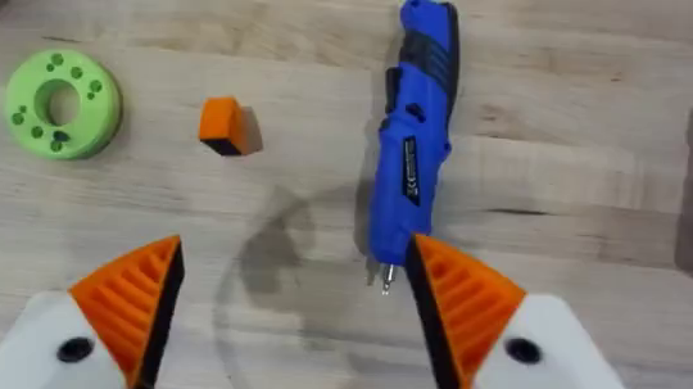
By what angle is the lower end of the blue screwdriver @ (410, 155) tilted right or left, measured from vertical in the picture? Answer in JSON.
{"direction": "left", "degrees": 11}

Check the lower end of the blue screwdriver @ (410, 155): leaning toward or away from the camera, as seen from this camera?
Toward

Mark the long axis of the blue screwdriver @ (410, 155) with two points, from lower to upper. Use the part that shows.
(384, 293) and (439, 1)

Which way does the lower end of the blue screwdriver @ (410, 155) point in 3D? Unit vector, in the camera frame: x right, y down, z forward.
[-0.18, 0.98, -0.12]

